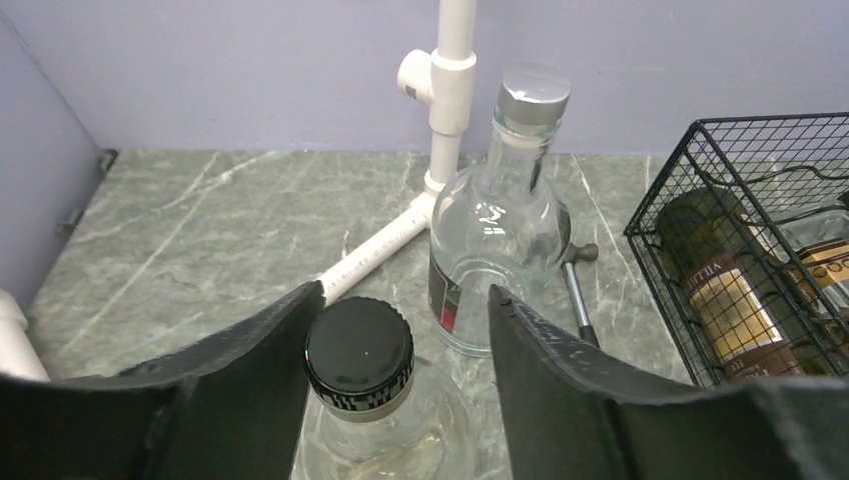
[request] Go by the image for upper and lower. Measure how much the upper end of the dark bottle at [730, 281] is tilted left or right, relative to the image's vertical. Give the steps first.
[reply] Ends: upper [681, 194]; lower [787, 381]
Result: Left by 30°.
